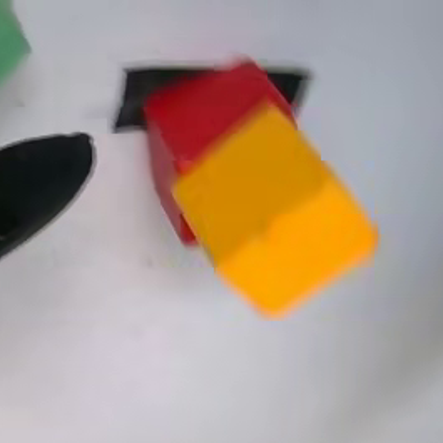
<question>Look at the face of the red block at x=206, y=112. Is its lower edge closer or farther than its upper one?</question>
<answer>Closer.</answer>
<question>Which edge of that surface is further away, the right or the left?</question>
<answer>Left.</answer>
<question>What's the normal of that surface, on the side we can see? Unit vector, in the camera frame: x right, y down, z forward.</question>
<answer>x=-0.11, y=-0.71, z=-0.69</answer>
